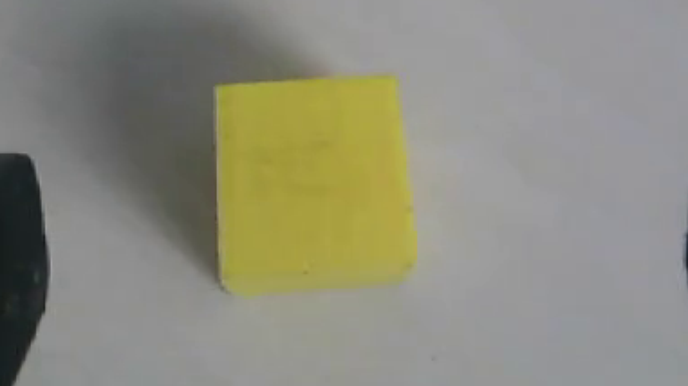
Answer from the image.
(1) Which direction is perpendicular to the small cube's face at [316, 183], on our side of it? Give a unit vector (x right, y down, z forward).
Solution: (0.03, -0.16, -0.99)
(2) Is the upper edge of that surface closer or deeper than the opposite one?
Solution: Deeper.
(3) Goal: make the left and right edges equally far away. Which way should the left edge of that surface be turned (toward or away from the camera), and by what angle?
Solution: 0°.
